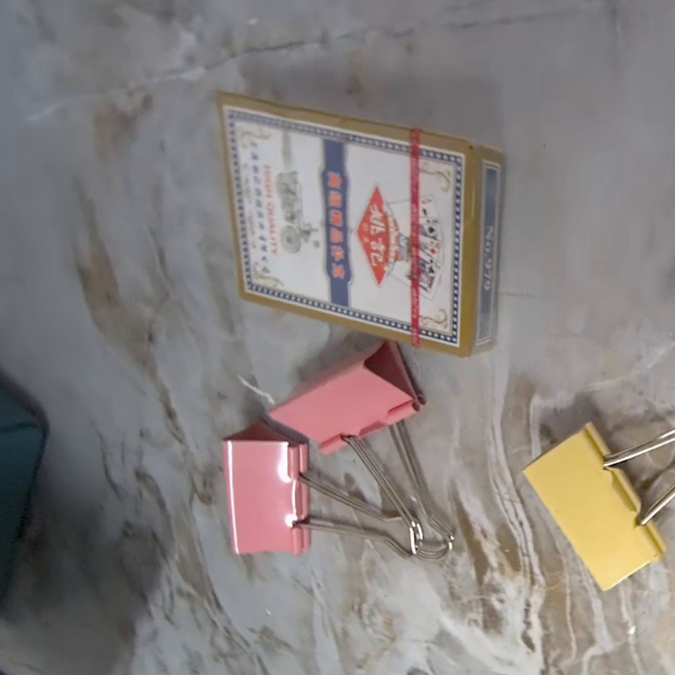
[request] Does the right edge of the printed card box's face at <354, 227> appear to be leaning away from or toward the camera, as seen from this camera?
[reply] toward
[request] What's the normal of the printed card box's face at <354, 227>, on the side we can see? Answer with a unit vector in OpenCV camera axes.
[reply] [-0.67, 0.19, -0.72]
